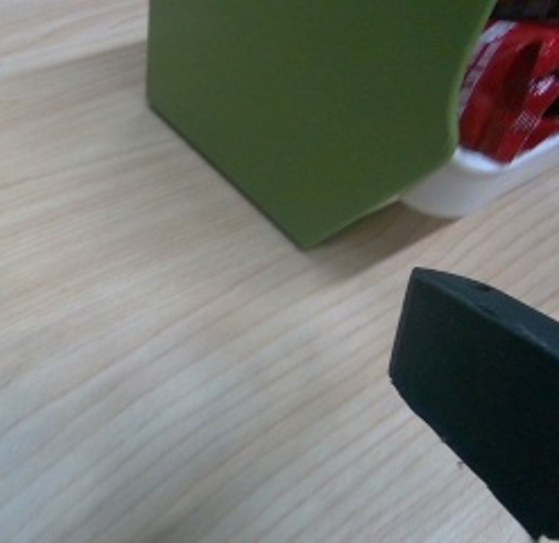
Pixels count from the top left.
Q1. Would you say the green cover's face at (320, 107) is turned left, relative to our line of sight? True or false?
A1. True

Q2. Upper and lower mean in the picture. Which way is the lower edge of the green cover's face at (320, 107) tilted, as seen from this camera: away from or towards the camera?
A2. Away

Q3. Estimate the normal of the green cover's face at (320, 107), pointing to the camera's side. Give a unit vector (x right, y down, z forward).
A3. [-0.73, 0.38, -0.56]

